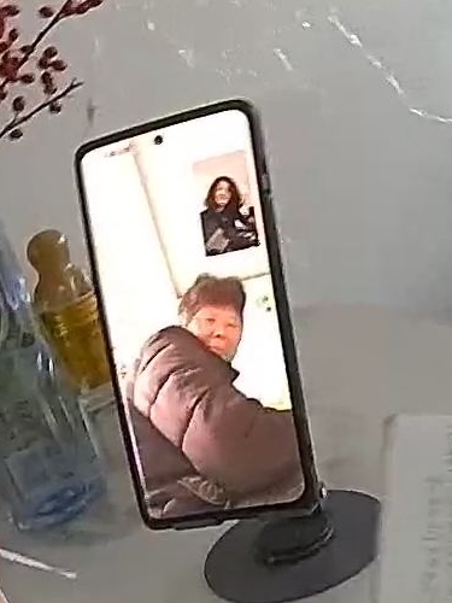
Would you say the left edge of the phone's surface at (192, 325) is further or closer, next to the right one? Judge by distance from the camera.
further
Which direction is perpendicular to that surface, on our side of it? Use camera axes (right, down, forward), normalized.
(-0.32, 0.06, -0.95)
